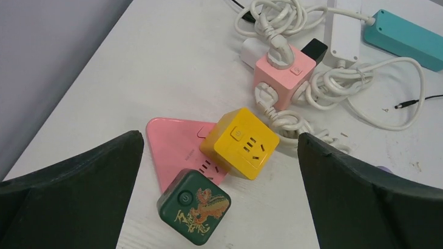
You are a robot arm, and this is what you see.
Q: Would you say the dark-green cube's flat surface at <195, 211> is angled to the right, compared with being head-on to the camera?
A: yes
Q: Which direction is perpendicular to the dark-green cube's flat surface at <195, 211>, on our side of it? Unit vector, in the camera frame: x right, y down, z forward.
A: [0.28, -0.11, -0.95]
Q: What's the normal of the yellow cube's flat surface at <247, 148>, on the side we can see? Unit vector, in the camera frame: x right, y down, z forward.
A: [0.32, -0.10, -0.94]
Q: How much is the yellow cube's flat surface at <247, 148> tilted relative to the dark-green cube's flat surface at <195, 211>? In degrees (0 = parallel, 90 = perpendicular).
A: 2 deg
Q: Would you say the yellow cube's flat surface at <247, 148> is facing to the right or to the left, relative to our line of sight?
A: right
